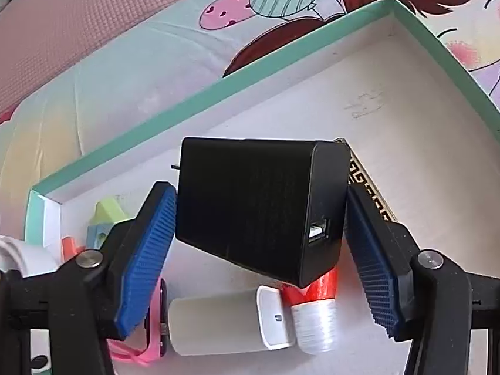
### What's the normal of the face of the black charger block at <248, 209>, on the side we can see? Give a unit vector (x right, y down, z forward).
[-0.57, 0.03, -0.82]

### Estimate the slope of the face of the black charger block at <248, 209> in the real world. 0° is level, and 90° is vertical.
24°

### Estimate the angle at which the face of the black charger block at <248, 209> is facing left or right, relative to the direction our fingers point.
37° left

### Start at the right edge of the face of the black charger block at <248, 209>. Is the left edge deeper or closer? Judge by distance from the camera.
deeper

